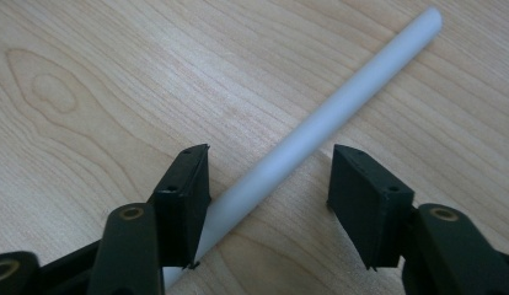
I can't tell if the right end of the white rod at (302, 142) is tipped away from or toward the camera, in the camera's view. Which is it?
Away from the camera.

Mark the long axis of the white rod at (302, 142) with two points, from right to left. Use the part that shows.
(442, 13) and (186, 249)

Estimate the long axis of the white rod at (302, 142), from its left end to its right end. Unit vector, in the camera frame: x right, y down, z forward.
[0.74, -0.67, 0.11]

